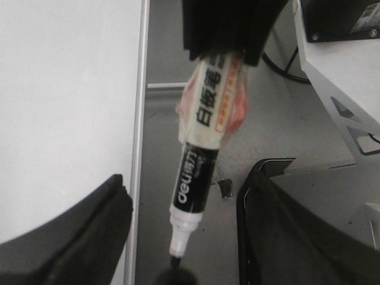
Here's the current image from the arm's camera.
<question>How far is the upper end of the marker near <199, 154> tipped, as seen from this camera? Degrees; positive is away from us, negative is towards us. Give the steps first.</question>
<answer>Ends: upper <223, 50>; lower <174, 265>
Axis, lower to upper (right, down, forward): (0.21, -0.96, -0.19)
Result: -14</answer>
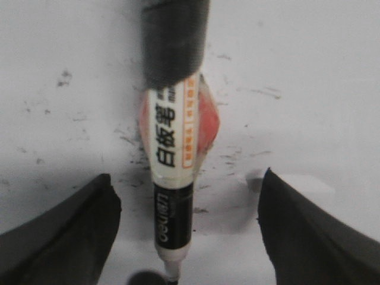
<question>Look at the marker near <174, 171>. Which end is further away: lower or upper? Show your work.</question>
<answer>Ends: lower <173, 284>; upper <174, 71>
Axis, upper to lower (right, down, forward): (-0.03, 0.88, 0.48)
Result: Lower</answer>
